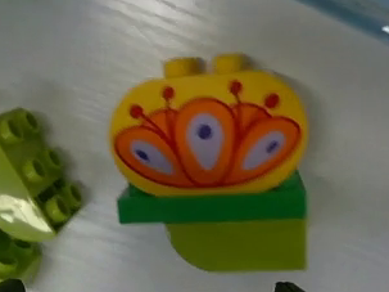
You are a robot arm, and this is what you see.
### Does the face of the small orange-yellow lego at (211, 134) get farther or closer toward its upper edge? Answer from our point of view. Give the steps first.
Normal (right, down, forward): [-0.09, 0.19, -0.98]
Result: closer

